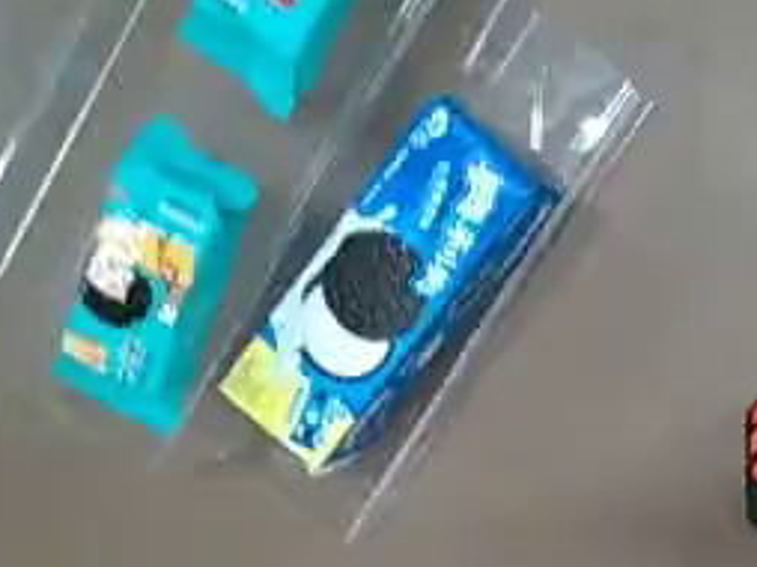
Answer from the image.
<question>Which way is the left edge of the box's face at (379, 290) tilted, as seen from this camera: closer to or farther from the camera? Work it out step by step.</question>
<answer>Normal (right, down, forward): [-0.39, 0.00, -0.92]
Result: farther from the camera</answer>
